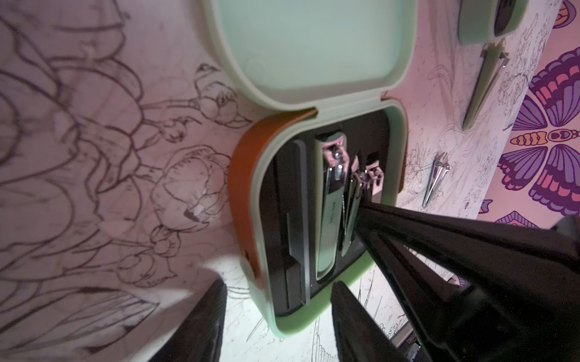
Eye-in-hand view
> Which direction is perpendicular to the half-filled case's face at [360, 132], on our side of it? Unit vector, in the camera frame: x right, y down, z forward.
[0.59, 0.30, -0.75]
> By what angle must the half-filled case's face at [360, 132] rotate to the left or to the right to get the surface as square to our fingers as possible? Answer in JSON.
{"turn": "left", "degrees": 34}
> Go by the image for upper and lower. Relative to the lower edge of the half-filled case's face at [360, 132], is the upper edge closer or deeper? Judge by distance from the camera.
closer
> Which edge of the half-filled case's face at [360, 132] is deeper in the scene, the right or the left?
right
